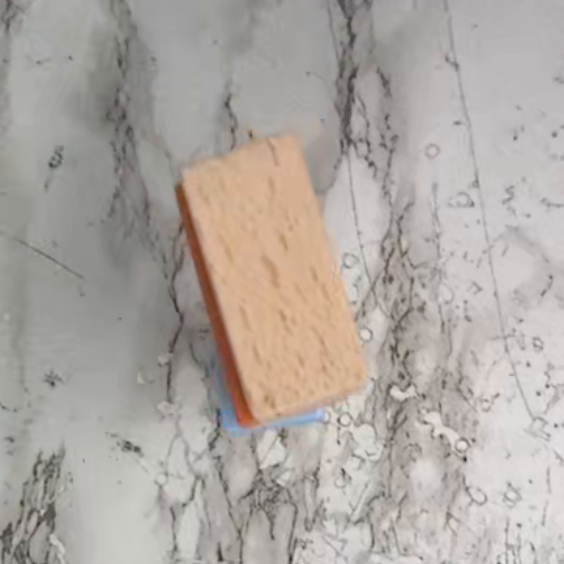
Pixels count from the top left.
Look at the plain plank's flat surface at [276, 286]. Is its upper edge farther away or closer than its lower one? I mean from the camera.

Farther away

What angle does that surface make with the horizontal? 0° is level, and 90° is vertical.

1 degree

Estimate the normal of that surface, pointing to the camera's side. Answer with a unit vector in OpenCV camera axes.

x=-0.03, y=-0.22, z=-0.97

